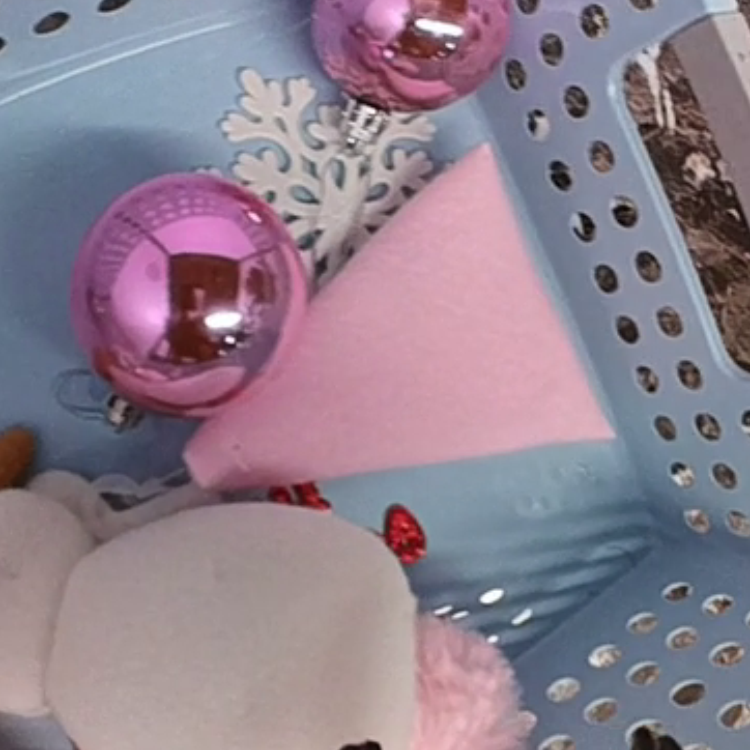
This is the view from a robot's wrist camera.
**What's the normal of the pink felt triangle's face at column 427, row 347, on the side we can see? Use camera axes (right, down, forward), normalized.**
x=0.32, y=-0.06, z=-0.94

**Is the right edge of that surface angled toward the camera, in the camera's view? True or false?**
False.

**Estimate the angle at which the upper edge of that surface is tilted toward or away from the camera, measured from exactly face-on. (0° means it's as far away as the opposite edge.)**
Away by 6 deg.

